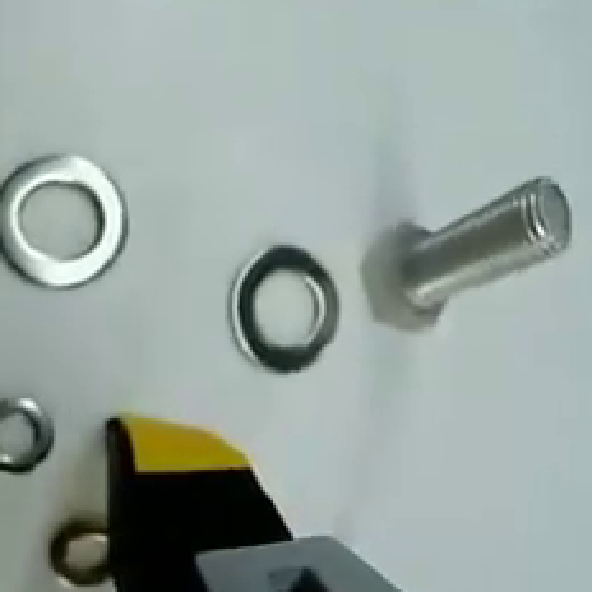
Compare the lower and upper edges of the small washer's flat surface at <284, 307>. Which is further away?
the upper edge
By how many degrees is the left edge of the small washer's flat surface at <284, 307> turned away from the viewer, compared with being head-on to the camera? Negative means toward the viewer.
-30
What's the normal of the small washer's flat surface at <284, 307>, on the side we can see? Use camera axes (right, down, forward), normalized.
(0.51, -0.17, -0.84)
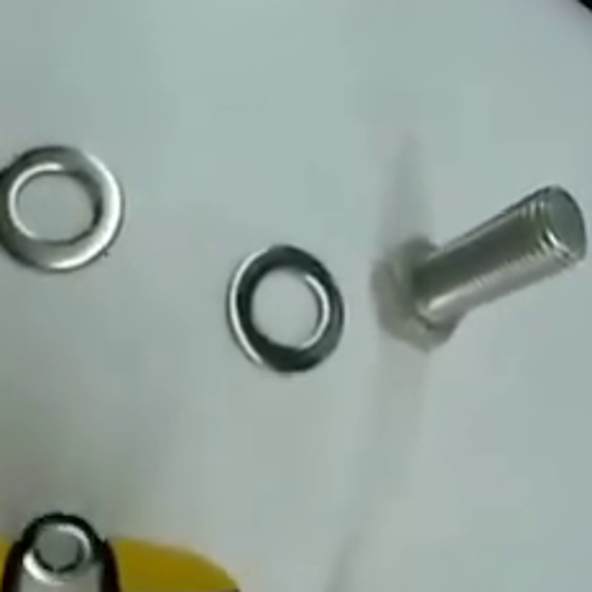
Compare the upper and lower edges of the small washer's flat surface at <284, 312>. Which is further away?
the upper edge
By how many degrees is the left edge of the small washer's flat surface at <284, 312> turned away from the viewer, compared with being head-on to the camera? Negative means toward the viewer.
-26
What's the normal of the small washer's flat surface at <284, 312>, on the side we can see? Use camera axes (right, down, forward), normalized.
(0.45, -0.25, -0.86)
